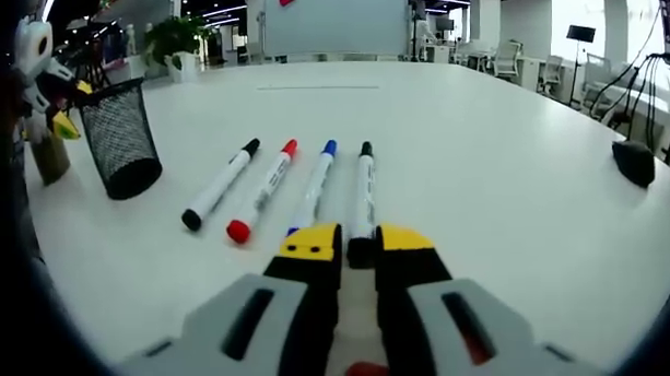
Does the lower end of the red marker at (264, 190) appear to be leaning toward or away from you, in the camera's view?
Toward me.
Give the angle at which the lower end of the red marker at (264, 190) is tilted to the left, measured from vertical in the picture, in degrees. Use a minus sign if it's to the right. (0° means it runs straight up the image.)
33
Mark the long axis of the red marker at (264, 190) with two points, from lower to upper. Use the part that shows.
(233, 240) and (297, 141)
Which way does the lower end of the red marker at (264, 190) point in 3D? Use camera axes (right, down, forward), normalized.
x=-0.15, y=0.60, z=-0.79
